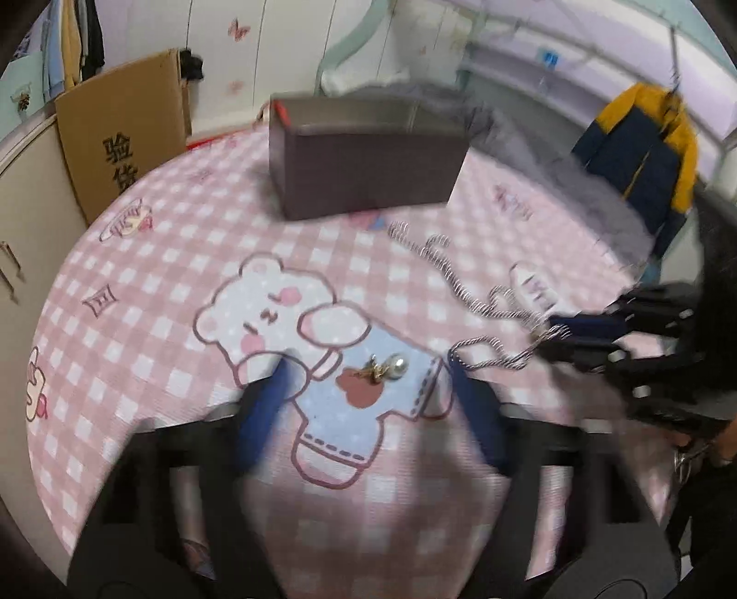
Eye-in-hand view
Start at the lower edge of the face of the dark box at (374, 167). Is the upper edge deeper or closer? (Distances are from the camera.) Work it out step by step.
Normal (right, down, forward): (0.40, 0.77, -0.50)
Result: closer
